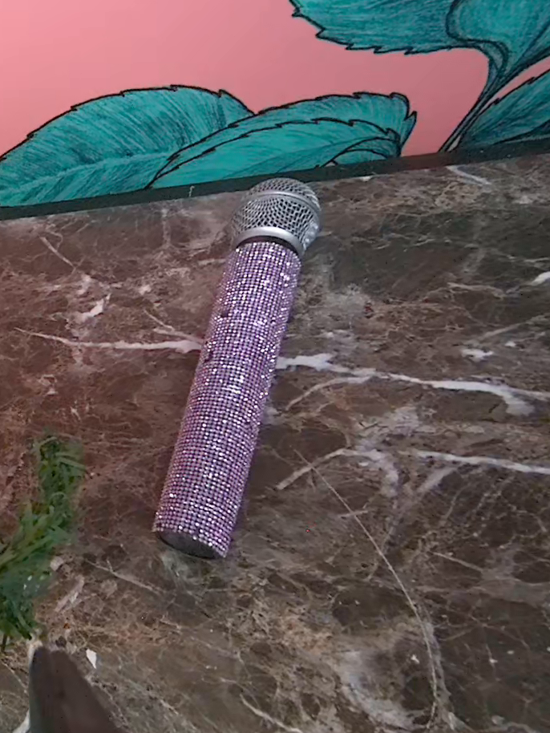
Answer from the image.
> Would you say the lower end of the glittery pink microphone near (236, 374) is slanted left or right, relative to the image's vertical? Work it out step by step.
Ends: lower (189, 554); upper (287, 179)
Result: left
